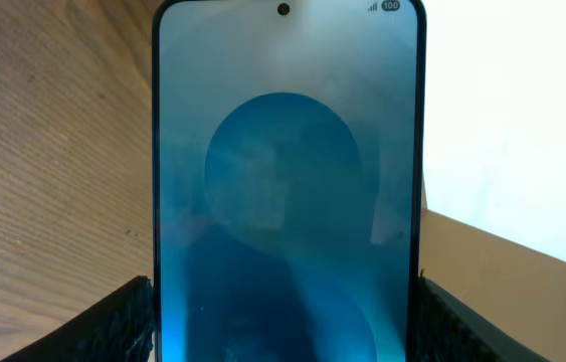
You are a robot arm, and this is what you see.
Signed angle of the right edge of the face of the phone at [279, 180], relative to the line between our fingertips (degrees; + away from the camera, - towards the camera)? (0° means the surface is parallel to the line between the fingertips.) -2
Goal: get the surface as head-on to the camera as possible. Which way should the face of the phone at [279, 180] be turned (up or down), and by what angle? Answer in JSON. {"turn": "up", "degrees": 7}
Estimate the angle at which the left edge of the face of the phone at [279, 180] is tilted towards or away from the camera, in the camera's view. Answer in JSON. {"direction": "away", "degrees": 3}
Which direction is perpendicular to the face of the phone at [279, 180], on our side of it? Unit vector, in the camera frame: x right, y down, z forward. (-0.04, 0.12, -0.99)
